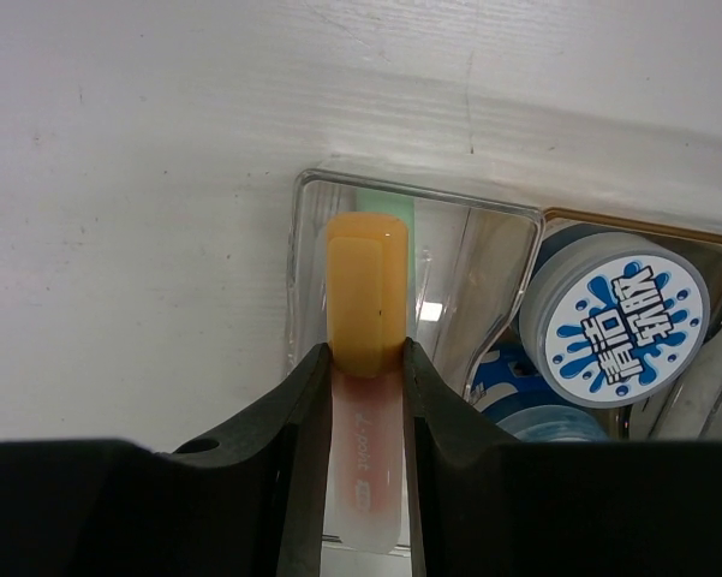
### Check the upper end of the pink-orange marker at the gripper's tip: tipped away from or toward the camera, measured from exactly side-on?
Toward the camera

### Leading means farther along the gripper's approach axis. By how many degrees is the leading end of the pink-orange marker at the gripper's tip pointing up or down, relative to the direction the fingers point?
66° up

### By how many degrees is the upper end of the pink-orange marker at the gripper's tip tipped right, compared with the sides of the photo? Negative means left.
0

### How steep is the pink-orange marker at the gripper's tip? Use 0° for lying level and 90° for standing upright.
2°

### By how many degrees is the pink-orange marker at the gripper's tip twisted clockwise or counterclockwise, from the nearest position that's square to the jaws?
2° clockwise

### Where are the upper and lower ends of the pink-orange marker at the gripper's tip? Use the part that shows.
(368,213) and (366,552)

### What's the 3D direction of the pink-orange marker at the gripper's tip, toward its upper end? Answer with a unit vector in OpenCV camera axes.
(0.00, -0.90, -0.44)

